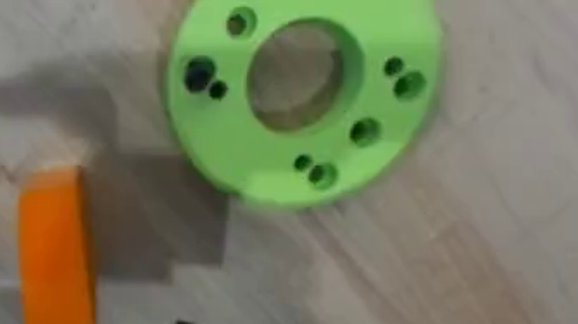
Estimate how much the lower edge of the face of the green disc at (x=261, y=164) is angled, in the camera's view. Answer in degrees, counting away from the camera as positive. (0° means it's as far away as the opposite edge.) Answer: 8
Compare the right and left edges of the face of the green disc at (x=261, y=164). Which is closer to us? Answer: left
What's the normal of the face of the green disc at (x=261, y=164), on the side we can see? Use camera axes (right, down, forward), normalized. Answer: [0.27, 0.13, -0.96]
